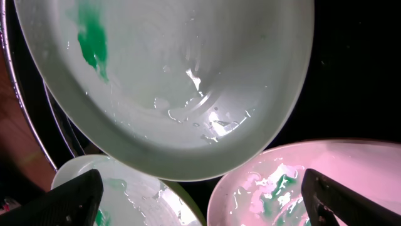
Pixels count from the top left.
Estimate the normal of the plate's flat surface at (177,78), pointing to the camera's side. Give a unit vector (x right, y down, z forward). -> [-0.37, 0.42, -0.83]
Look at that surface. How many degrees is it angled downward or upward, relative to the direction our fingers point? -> down by 2 deg
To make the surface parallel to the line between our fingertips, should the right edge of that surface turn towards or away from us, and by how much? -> turn it away from us by 22 deg
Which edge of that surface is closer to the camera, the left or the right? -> right
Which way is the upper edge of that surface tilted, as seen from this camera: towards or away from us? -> towards
